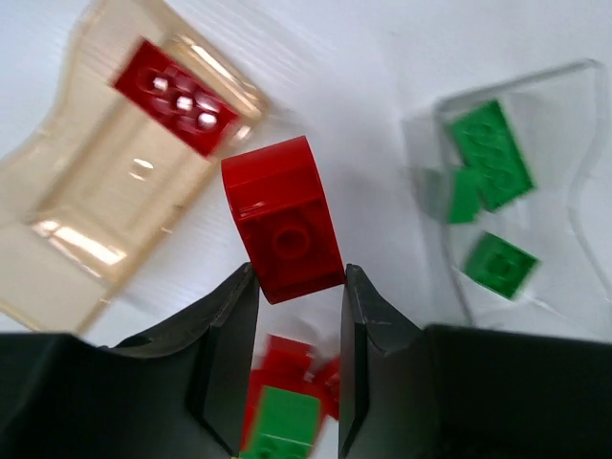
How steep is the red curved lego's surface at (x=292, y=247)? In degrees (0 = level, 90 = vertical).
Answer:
12°
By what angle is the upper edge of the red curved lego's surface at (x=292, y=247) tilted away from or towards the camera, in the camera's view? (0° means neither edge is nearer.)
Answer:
towards by 28°
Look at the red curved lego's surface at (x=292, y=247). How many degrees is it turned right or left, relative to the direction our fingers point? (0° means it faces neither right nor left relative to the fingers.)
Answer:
right by 6°
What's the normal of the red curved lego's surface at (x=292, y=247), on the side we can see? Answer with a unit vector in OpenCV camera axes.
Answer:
[0.09, 0.42, -0.90]
